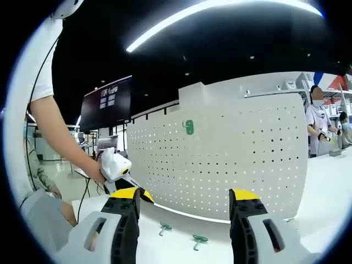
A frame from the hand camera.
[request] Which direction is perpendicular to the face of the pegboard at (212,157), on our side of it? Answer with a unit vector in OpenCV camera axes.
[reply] (-0.58, -0.03, -0.81)
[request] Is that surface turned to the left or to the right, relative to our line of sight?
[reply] left
